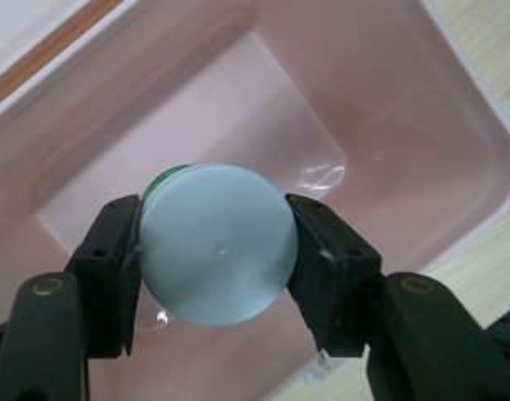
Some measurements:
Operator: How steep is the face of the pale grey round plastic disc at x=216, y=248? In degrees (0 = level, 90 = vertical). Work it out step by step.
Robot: Normal (right, down, forward): (0.25, 0.07, -0.96)
Up: (0.29, 0.14, -0.95)
Result: 4°
